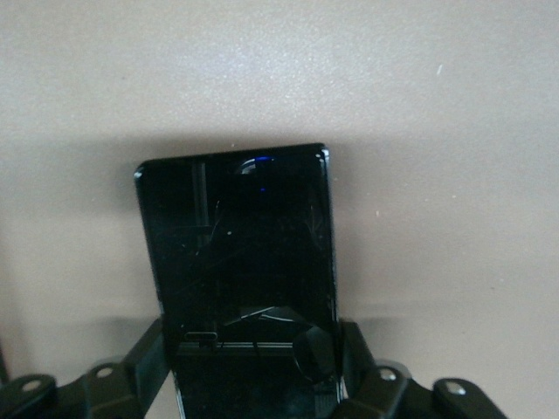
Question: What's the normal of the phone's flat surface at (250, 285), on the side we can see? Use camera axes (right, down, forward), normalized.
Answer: (-0.04, 0.22, -0.98)

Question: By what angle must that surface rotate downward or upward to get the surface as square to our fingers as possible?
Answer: turn it up by 6°

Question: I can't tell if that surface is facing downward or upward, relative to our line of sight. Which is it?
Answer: down

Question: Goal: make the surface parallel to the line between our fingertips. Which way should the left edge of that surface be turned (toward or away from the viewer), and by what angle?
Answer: turn it toward the viewer by 2°

